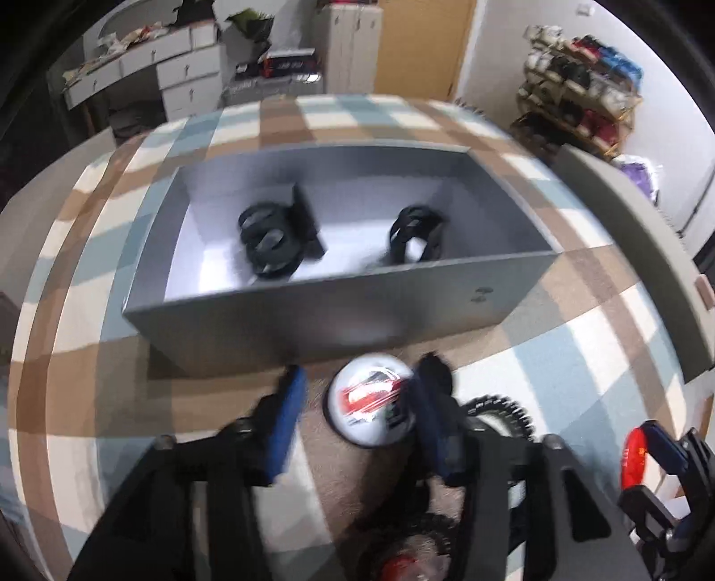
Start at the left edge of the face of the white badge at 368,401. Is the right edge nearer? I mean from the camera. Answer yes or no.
no
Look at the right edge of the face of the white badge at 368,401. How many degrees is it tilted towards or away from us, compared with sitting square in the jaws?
7 degrees away from us
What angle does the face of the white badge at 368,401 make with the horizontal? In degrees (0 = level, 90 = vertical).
9 degrees
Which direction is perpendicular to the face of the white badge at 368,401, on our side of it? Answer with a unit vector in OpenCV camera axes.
(0.14, -0.44, -0.88)
